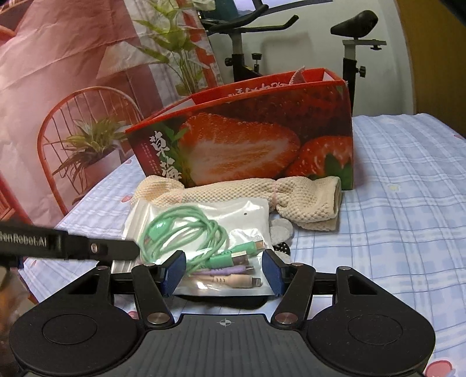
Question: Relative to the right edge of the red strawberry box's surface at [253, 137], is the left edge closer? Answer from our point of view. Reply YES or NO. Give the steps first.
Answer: Normal (right, down, forward): (-0.32, 0.56, -0.76)
Result: NO

